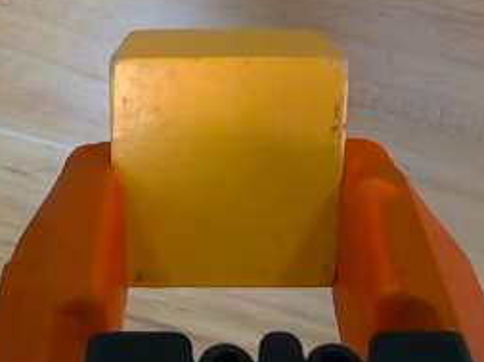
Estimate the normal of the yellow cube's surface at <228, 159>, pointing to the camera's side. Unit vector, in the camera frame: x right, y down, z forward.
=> x=0.00, y=0.32, z=-0.95
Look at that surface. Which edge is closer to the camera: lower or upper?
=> upper
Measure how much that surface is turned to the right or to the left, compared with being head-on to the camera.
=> 1 degree left
